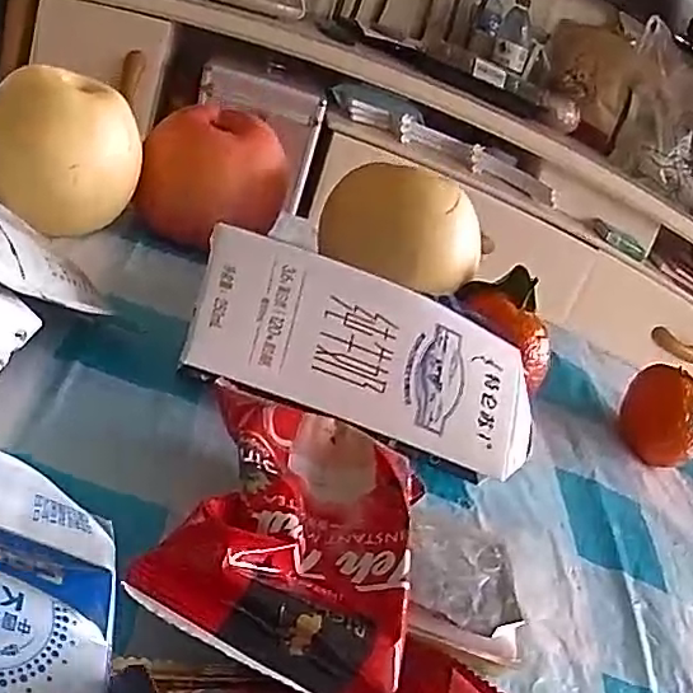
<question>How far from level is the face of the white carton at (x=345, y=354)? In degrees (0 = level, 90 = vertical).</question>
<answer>49°.</answer>
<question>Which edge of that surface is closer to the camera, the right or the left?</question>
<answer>Left.</answer>
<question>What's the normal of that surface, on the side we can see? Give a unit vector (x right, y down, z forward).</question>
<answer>x=0.33, y=-0.14, z=-0.93</answer>
